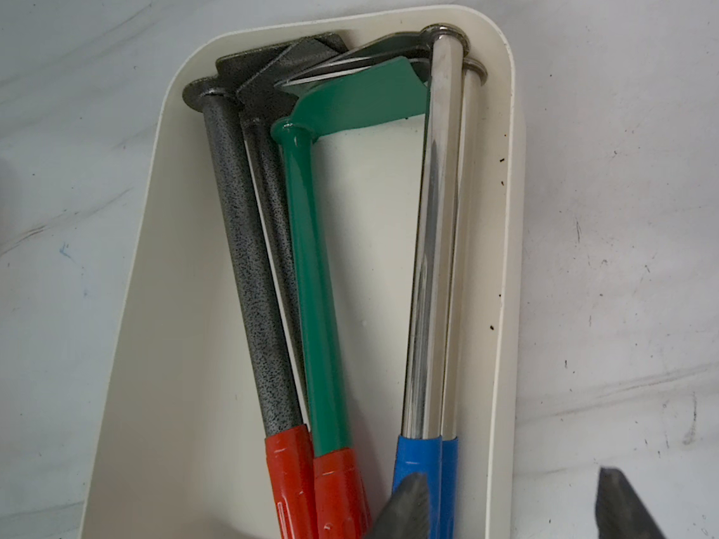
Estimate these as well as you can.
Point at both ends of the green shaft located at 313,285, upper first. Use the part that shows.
291,119 and 335,451
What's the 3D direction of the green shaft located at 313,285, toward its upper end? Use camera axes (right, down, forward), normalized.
[-0.16, -0.93, 0.33]
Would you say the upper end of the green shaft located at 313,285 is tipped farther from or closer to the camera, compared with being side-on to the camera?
farther
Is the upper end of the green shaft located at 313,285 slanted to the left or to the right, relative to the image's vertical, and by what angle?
8 degrees left
